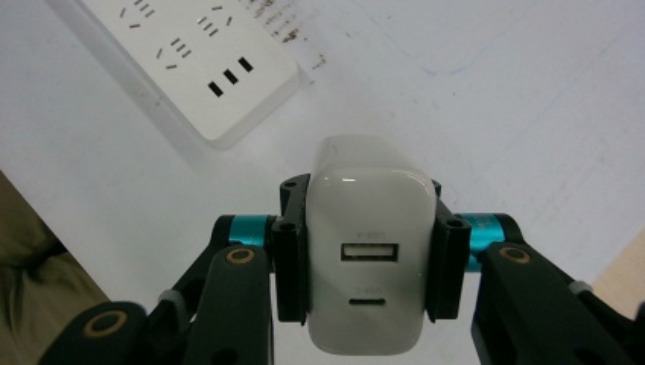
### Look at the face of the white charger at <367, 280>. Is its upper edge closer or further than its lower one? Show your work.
Normal (right, down, forward): x=0.00, y=0.27, z=-0.96
Result: Closer

